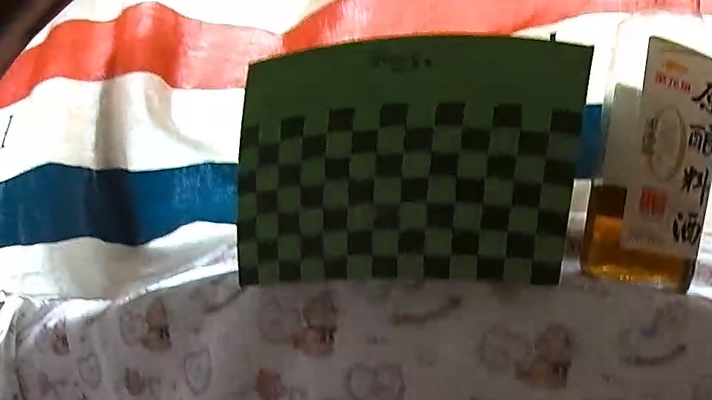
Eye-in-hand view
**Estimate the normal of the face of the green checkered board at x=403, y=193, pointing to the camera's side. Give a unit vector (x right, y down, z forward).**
x=-0.31, y=0.02, z=-0.95

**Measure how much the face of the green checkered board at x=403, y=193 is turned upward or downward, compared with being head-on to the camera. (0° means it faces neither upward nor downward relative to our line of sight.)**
0 degrees

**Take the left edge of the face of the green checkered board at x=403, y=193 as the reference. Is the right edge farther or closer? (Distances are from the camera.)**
Closer

